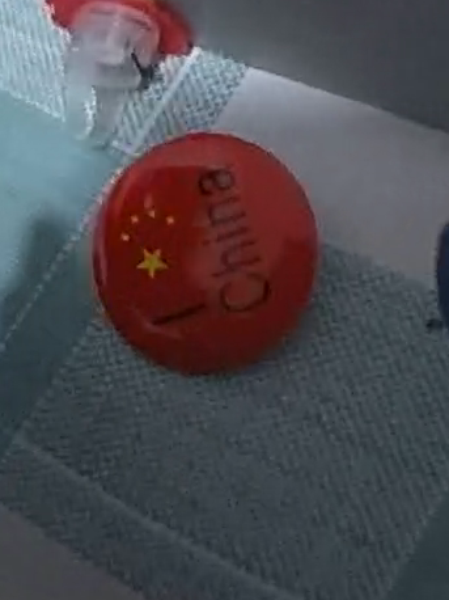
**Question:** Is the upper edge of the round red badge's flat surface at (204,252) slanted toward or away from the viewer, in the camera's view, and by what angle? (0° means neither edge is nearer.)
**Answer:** 4° away

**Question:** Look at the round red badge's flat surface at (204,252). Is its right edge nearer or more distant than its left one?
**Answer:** nearer

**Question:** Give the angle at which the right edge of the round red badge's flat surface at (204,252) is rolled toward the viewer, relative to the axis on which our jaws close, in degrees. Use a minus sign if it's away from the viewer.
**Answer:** 18

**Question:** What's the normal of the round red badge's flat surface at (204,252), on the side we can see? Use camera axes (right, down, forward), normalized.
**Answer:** (-0.28, -0.01, -0.96)

